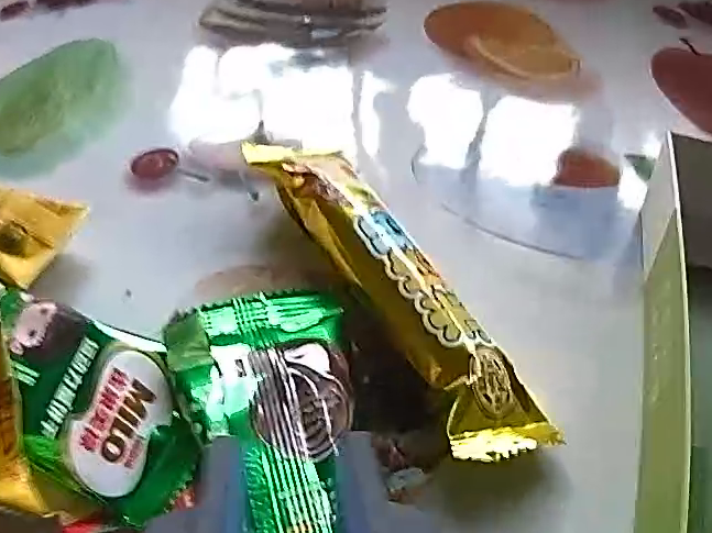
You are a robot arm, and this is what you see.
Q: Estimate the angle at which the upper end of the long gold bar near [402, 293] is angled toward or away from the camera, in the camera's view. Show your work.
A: Ends: upper [264, 124]; lower [534, 466]
Axis, lower to upper (right, down, forward): [-0.51, -0.67, 0.54]
Result: away from the camera by 32°
